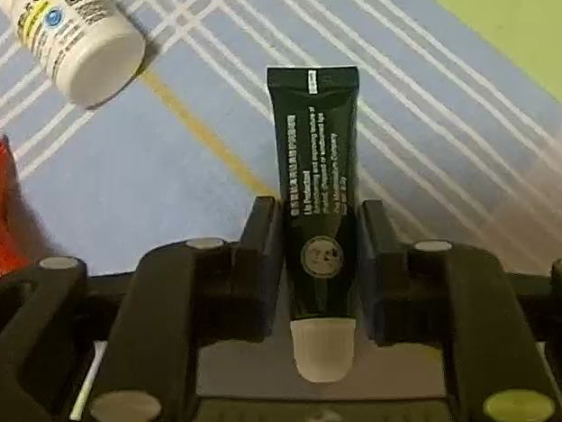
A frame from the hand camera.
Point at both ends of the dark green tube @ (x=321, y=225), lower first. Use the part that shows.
(x=323, y=382) and (x=319, y=66)

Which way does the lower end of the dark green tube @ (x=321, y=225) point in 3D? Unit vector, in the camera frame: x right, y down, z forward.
x=0.00, y=1.00, z=-0.06

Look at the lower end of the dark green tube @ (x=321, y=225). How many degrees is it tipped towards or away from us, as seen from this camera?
towards us by 2°

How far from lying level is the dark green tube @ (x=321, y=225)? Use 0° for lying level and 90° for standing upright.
8°

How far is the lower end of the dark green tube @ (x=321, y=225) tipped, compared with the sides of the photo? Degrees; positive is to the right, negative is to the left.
1

